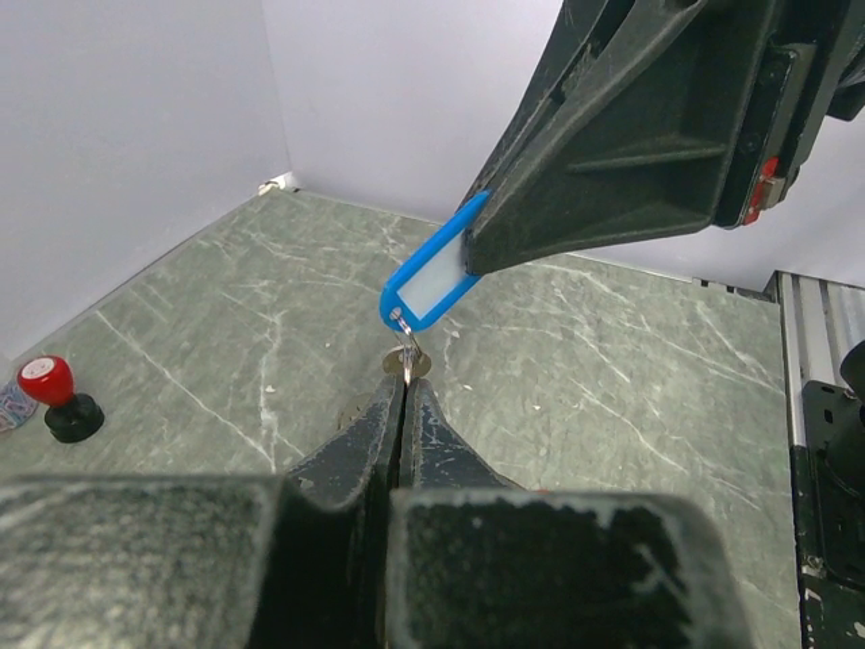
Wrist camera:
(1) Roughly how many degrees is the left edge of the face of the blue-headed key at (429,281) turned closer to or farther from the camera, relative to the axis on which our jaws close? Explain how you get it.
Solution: Normal (right, down, forward): x=0.44, y=0.40, z=-0.81
Line between the fingertips: x=1.00, y=0.00, z=-0.02
Result: closer by 27°
